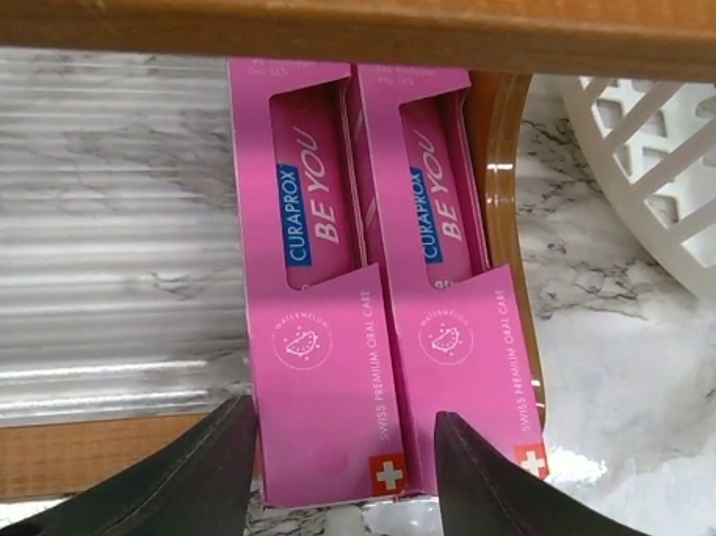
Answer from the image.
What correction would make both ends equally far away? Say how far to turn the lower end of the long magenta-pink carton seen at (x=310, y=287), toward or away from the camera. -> turn it away from the camera by 27 degrees
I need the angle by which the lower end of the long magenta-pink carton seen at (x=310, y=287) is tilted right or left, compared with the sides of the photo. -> right by 6 degrees
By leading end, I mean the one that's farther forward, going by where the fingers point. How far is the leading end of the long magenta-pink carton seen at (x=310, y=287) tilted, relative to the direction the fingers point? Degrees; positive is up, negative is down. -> 23
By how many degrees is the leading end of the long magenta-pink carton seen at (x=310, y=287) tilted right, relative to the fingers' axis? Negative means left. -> -8
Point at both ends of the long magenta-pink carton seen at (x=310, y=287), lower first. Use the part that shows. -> (x=335, y=504) and (x=285, y=55)
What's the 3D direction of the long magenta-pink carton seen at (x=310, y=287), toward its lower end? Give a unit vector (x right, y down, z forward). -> x=0.12, y=0.90, z=-0.42
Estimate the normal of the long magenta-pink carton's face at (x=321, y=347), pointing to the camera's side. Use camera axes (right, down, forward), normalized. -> x=0.17, y=-0.40, z=-0.90
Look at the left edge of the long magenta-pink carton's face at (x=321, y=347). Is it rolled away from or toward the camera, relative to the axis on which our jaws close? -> toward
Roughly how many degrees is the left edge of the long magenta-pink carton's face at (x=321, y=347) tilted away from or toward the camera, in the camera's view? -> toward by 7 degrees
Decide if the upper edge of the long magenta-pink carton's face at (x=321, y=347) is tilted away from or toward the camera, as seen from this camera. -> away
